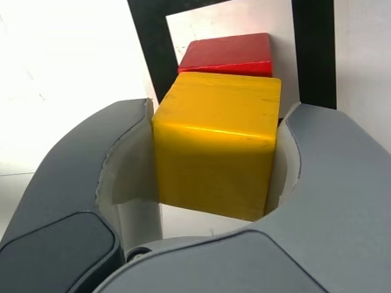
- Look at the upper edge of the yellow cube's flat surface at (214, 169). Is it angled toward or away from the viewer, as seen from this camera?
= toward the viewer
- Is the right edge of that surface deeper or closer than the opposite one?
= closer
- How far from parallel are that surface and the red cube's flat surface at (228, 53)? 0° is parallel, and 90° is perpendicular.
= 87°
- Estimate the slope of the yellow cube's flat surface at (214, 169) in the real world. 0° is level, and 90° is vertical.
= 6°
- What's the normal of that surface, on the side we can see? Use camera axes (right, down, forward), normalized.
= (-0.22, 0.51, -0.83)
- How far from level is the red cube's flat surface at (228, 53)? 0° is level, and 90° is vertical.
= 90°
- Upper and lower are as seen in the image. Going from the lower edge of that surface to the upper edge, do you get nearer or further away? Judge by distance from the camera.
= further away
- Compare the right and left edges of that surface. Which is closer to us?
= the right edge
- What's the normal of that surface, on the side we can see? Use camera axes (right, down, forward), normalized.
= (-0.12, -0.83, -0.55)
